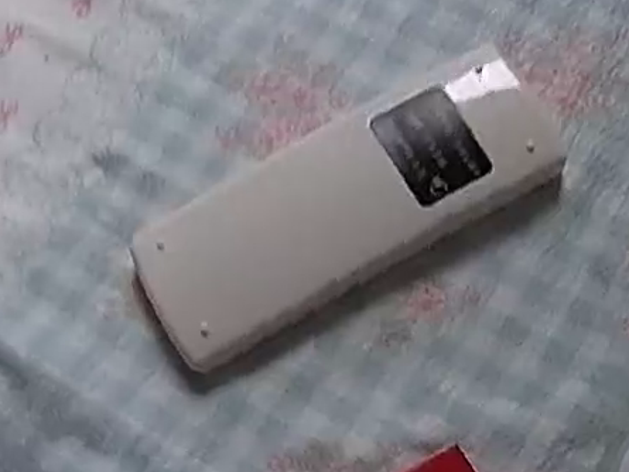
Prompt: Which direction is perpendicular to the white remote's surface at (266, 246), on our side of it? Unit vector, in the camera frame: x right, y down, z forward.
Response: [-0.05, -0.31, -0.95]

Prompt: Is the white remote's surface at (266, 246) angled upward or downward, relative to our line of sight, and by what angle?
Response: Up by 17 degrees.

